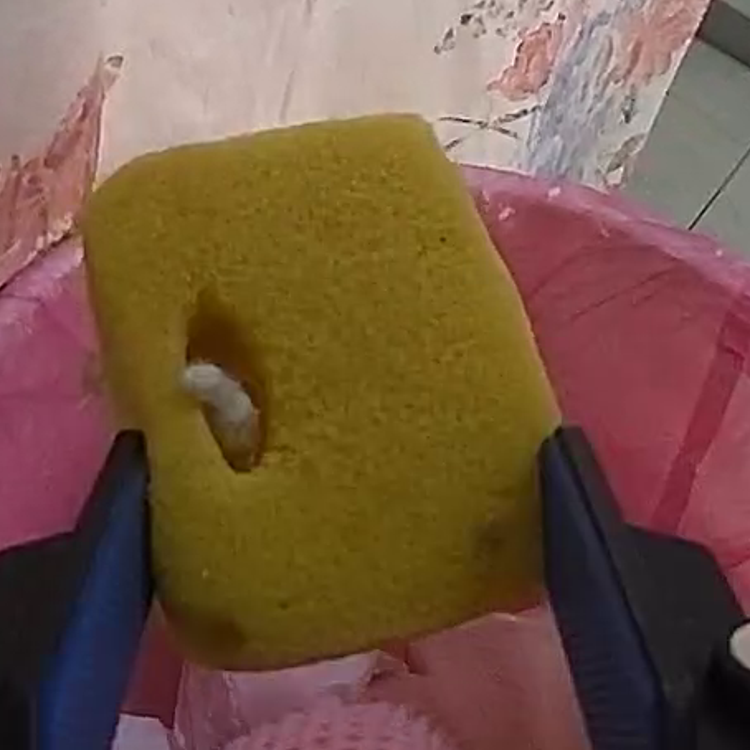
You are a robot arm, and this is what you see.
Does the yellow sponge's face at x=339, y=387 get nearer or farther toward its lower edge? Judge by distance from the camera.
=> Nearer
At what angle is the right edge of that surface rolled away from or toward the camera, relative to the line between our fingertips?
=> Away by 7°
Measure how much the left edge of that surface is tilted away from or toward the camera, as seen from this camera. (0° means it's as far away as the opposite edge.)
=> Toward by 8°
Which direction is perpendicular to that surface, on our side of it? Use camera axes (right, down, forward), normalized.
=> (0.17, -0.26, -0.95)
